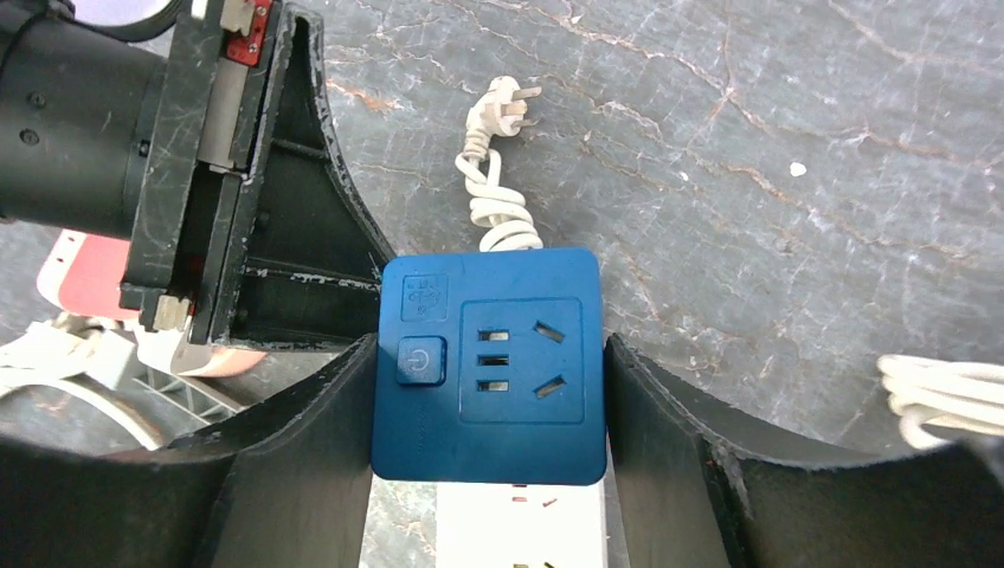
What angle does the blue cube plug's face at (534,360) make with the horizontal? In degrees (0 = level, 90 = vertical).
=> 8 degrees
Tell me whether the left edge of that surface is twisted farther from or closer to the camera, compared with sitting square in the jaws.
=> Farther
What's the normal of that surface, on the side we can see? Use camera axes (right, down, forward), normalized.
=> x=-0.14, y=-0.22, z=-0.97
